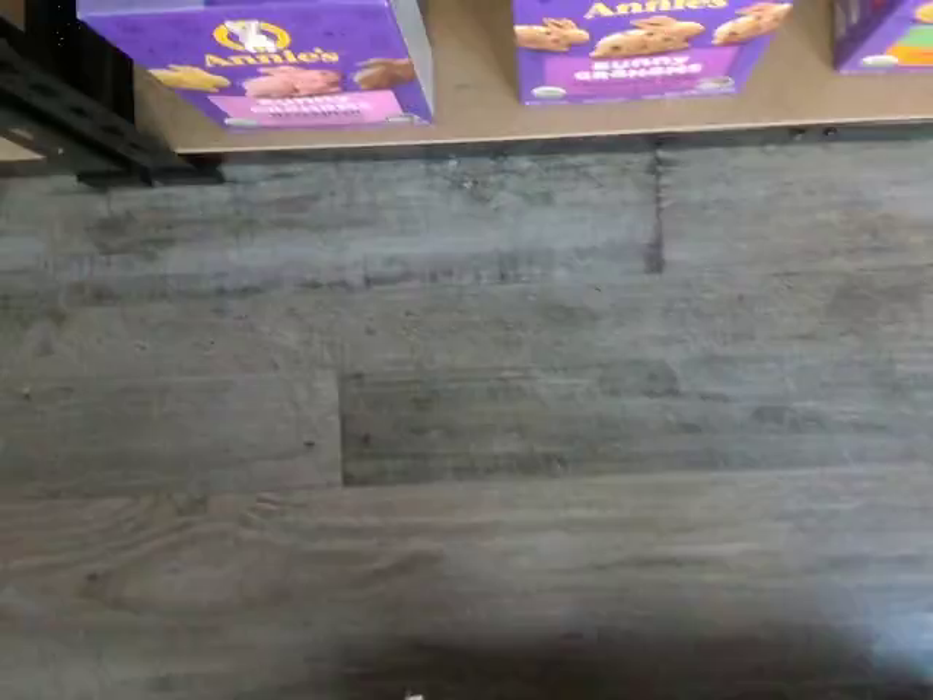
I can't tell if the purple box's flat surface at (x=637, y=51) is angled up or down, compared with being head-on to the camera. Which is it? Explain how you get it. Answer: Normal (right, down, forward): x=0.03, y=1.00, z=-0.05
Result: down
